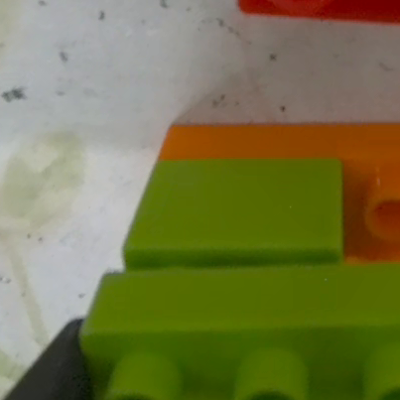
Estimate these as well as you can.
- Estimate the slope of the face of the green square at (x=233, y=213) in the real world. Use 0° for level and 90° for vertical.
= 90 degrees
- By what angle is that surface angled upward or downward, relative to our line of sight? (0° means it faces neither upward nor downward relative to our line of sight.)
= upward by 50 degrees
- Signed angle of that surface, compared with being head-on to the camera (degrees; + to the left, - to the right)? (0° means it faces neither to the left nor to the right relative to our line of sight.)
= 6
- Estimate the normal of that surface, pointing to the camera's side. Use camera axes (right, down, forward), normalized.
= x=-0.09, y=-0.77, z=-0.63
